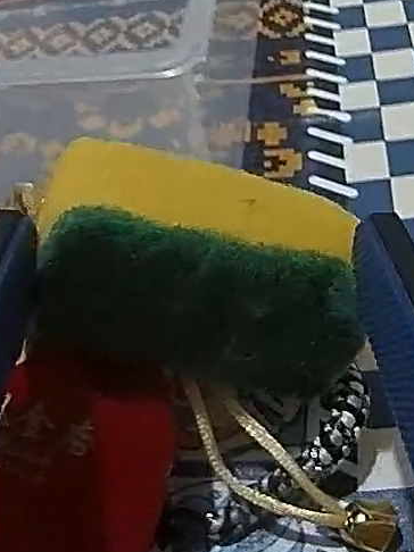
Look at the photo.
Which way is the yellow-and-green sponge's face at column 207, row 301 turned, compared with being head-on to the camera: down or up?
down
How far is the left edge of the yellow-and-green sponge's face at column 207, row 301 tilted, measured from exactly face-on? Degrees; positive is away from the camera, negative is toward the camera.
-6
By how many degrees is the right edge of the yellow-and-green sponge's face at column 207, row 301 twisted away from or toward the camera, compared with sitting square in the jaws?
3° away from the camera
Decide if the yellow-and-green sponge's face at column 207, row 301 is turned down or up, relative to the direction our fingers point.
down
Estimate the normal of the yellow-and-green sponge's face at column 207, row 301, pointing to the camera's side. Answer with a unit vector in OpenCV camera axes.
x=0.08, y=0.65, z=-0.76
